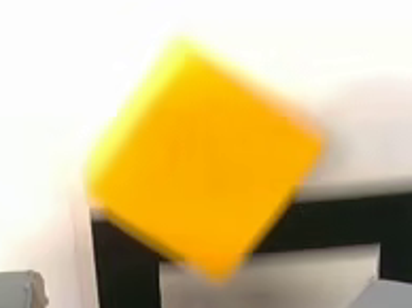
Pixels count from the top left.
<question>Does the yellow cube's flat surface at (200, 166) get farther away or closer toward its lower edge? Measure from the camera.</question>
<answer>farther away</answer>
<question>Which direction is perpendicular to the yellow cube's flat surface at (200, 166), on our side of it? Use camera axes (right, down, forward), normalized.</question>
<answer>x=0.11, y=0.17, z=-0.98</answer>
